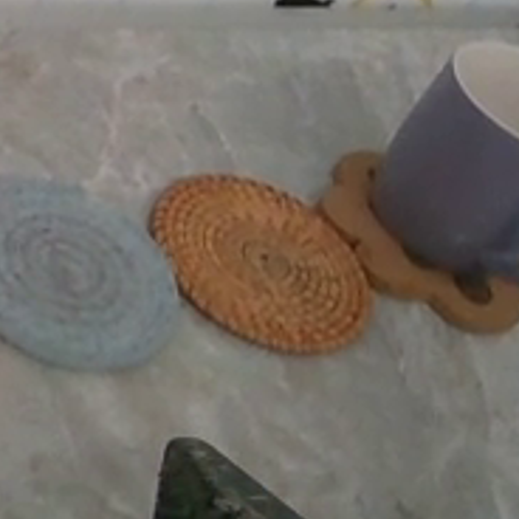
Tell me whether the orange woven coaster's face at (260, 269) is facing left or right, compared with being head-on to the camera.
Right
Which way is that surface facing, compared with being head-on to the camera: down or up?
Up
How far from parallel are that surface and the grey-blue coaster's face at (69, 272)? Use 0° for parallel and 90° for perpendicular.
1 degree
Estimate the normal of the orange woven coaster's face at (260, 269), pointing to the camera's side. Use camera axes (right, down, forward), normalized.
(0.45, -0.64, -0.62)
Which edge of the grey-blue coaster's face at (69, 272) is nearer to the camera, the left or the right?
The left edge
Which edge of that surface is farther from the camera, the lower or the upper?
The upper edge
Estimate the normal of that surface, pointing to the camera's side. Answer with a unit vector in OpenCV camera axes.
(0.44, -0.64, -0.63)
